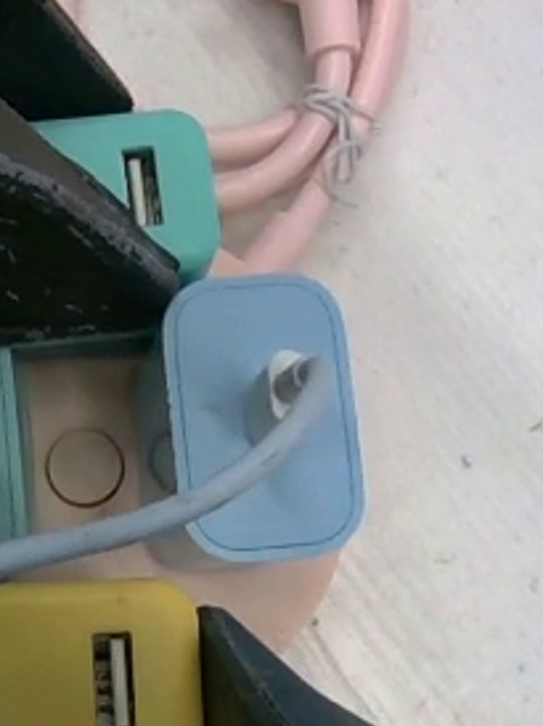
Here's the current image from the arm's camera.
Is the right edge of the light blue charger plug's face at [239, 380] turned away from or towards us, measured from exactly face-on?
Away.

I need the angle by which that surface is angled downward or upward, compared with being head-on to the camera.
Up by 14°.

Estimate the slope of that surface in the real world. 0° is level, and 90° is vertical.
4°.

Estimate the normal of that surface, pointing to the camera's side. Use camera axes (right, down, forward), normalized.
x=0.27, y=-0.24, z=-0.93

